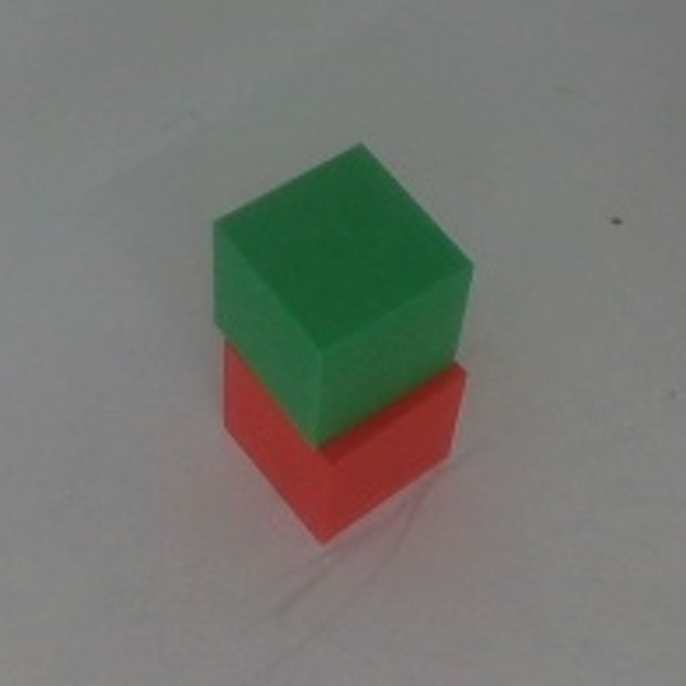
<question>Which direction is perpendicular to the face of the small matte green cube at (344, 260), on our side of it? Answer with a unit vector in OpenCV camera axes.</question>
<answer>[0.02, -0.49, -0.87]</answer>
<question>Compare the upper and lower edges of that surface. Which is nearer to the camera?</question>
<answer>Lower</answer>
